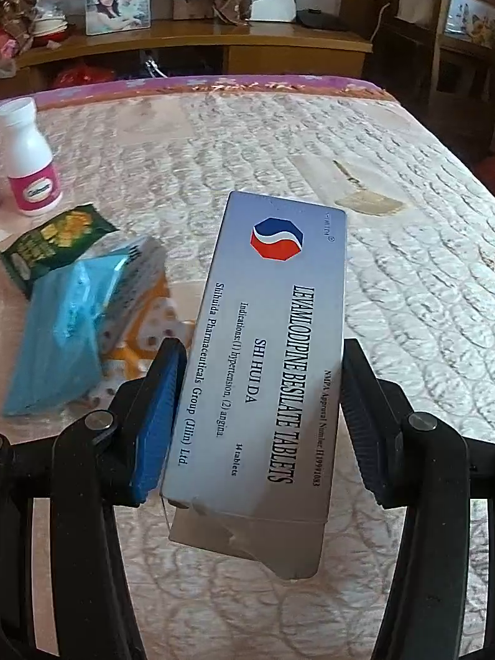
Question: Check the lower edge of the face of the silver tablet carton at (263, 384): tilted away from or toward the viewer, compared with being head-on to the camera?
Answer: toward the viewer

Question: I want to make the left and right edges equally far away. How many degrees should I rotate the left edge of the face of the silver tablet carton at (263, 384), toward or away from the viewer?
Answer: turn it away from the viewer by 6°

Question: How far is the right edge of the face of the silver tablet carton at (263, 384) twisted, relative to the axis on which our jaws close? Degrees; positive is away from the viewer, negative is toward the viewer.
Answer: 4

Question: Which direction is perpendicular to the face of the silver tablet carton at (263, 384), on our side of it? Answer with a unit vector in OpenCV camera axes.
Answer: x=0.06, y=-0.39, z=-0.92

